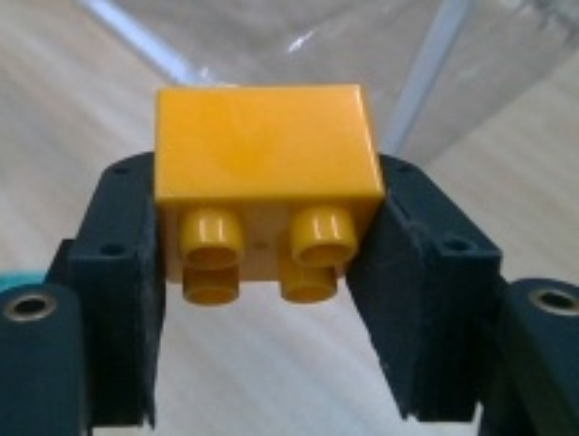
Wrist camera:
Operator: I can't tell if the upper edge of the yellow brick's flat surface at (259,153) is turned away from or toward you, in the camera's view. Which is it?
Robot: Away from me
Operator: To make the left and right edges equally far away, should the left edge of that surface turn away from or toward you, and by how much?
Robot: Turn it 5 degrees away from me
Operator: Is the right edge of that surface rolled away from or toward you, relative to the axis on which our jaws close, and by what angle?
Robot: 0 degrees
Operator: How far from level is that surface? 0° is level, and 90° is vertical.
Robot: 12 degrees
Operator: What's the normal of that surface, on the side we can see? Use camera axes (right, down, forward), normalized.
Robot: (0.12, -0.45, -0.89)
